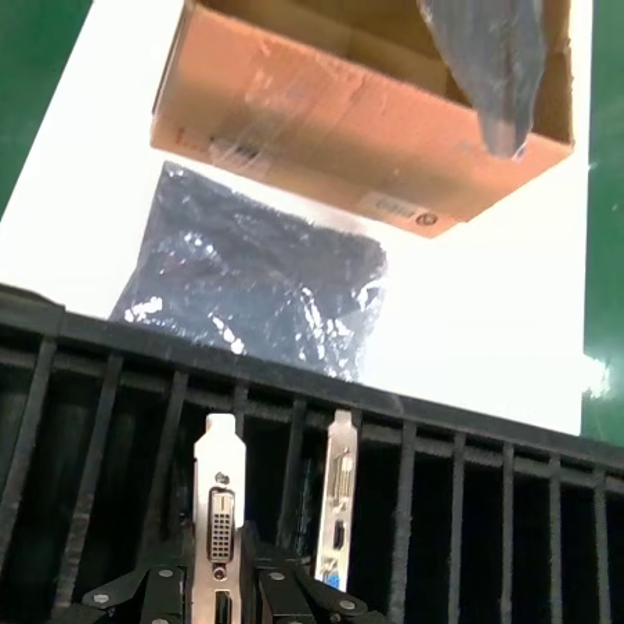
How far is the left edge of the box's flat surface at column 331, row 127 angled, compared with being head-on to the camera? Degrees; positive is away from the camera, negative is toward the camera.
8
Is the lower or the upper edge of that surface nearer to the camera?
Upper
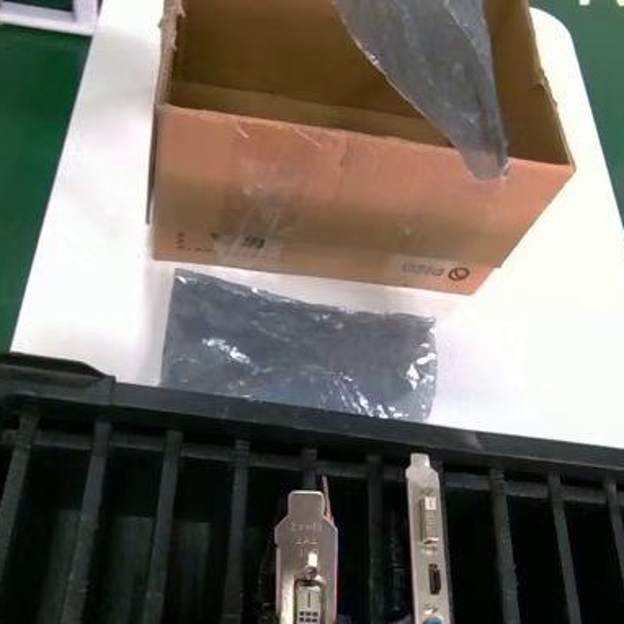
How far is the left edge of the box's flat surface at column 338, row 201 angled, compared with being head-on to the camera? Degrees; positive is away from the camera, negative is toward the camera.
-5
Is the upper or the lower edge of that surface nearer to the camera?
Upper
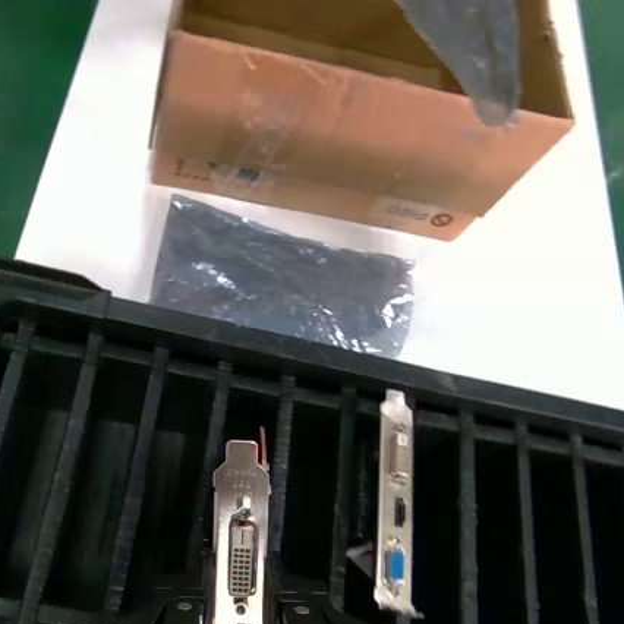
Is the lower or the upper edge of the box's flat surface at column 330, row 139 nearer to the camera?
Upper
